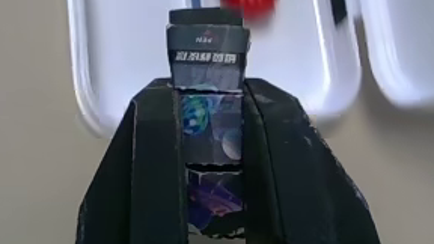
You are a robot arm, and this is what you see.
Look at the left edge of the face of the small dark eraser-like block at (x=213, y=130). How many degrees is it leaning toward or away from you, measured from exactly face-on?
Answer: 7 degrees toward
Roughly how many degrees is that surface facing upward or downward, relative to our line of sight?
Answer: 4 degrees up
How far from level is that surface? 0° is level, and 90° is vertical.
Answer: 10 degrees
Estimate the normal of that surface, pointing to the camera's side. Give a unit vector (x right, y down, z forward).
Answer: [0.13, -0.08, -0.99]
